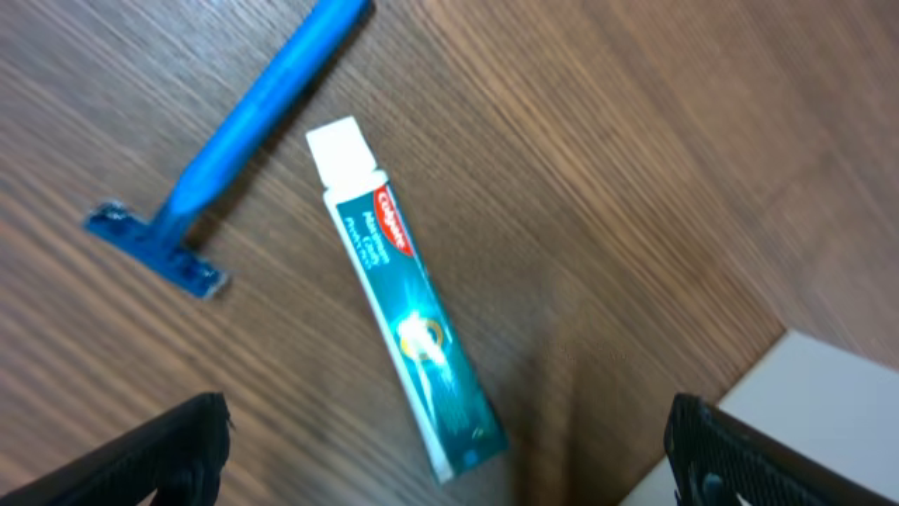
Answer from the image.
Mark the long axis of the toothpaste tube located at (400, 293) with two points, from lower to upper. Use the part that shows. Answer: (474, 467) and (328, 124)
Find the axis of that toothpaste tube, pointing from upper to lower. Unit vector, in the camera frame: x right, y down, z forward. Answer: [0.32, 0.88, 0.36]
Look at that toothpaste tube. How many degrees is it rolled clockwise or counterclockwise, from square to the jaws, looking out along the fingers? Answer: 19 degrees counterclockwise
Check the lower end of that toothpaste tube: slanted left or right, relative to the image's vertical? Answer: Right
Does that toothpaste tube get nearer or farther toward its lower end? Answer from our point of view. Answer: Farther
